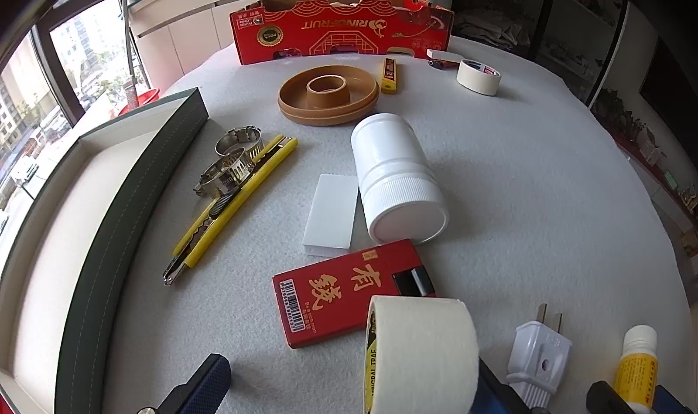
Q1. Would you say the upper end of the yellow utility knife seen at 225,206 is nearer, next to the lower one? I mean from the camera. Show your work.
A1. Ends: upper 295,137; lower 164,284
Axis, lower to upper (right, down, forward): [0.49, -0.67, 0.55]
Result: Nope.

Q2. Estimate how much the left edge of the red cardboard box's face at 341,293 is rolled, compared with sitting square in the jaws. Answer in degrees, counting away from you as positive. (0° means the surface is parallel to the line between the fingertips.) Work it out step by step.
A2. Normal (right, down, forward): [0.02, -0.62, -0.79]
Line between the fingertips: [1.00, 0.01, 0.03]
Result: 1

